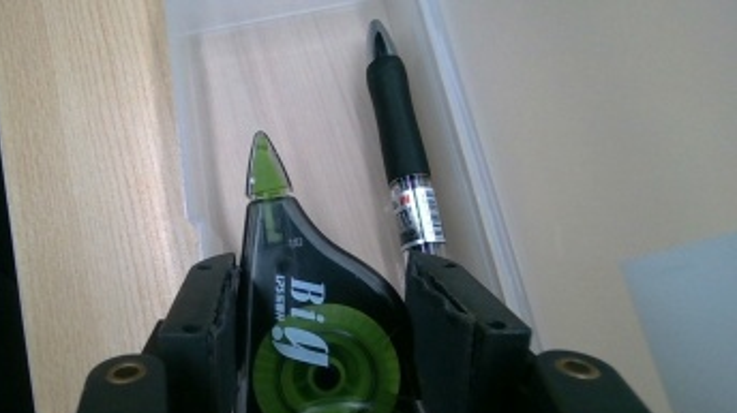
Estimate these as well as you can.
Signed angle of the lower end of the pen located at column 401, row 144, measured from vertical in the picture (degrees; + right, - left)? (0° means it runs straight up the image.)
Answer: 12
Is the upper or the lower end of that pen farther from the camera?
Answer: Upper
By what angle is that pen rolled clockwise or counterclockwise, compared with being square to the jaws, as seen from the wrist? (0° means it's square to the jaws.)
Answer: Counterclockwise by 9 degrees
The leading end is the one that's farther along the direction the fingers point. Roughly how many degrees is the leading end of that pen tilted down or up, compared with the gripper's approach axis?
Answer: Up by 58 degrees
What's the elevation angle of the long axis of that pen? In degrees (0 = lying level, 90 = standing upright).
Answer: 1 degree
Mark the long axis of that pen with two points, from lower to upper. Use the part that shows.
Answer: column 426, row 258 and column 374, row 20
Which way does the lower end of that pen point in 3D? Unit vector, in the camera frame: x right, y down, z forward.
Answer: x=0.18, y=0.93, z=-0.31
